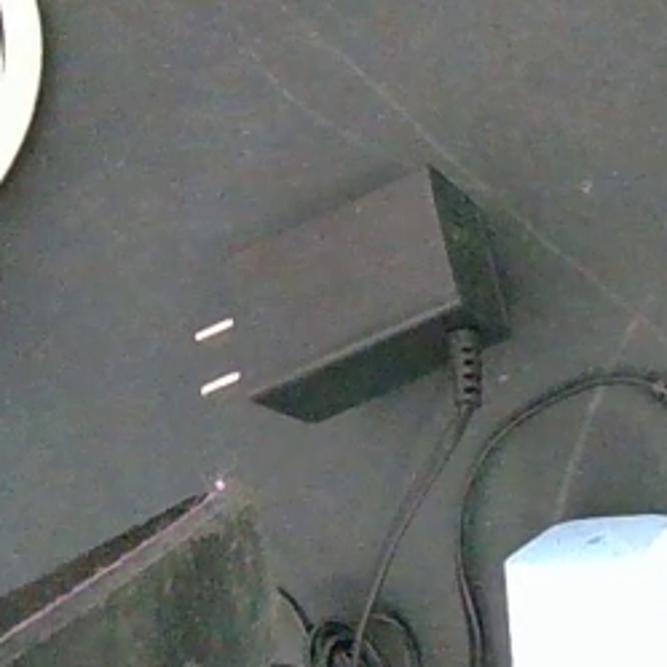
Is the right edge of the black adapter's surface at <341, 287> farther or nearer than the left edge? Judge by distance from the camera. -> Nearer
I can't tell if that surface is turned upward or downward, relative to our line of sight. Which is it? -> Up
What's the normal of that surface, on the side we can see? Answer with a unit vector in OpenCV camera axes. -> [-0.53, -0.23, -0.81]
